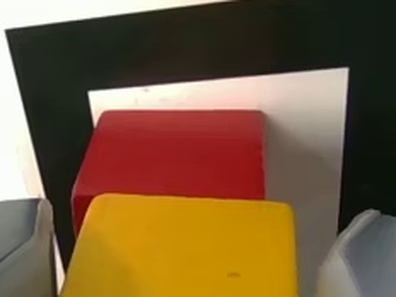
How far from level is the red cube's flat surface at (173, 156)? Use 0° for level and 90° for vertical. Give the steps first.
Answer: Normal (right, down, forward): x=0.00, y=-0.87, z=-0.49
Up: x=-0.06, y=0.49, z=-0.87
Result: 90 deg
